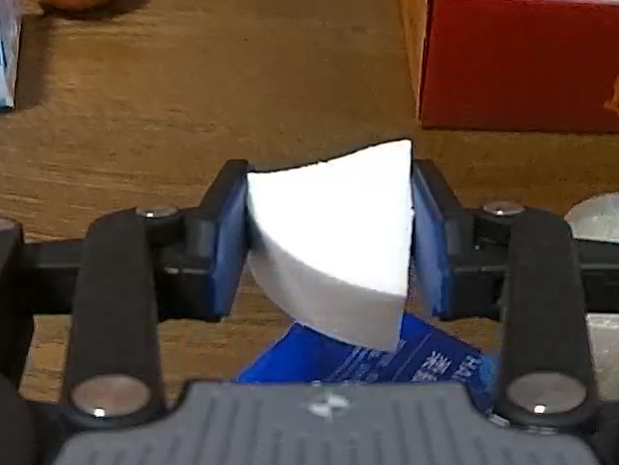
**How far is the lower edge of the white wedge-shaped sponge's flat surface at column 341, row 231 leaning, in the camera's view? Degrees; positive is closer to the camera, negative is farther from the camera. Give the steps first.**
Normal (right, down, forward): (-0.06, -0.54, -0.84)
Result: 33

